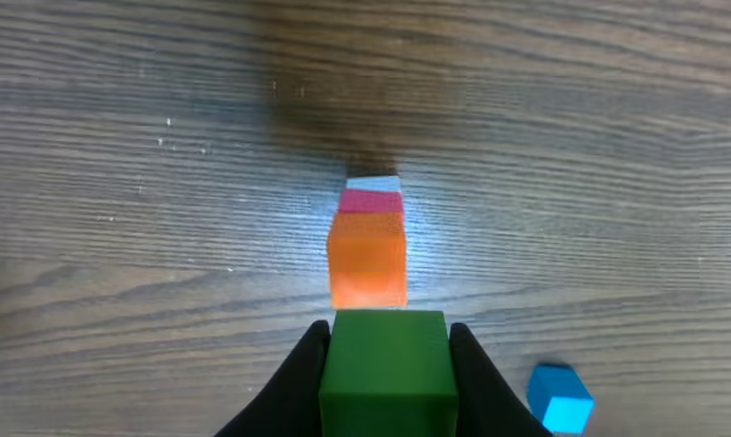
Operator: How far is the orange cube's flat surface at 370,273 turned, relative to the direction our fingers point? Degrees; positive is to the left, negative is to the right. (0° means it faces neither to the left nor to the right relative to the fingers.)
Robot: 0
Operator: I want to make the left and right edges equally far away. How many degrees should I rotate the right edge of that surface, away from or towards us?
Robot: Turn it away from us by 3°
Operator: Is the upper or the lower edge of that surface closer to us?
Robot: Upper
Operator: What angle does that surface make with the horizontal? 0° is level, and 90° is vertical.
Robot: 5°
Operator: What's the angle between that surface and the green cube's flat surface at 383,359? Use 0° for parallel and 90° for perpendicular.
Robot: 77°
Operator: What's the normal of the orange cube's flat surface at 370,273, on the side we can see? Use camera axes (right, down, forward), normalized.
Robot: (-0.07, 0.27, -0.96)
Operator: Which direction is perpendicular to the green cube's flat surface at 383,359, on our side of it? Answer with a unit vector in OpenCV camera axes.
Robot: (-0.03, -0.88, -0.47)
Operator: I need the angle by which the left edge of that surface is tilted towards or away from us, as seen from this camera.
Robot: Away by 1°
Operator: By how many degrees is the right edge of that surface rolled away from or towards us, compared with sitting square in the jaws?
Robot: Towards by 1°
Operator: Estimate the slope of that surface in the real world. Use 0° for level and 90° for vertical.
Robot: 82°
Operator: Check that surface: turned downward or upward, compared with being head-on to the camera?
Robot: Up
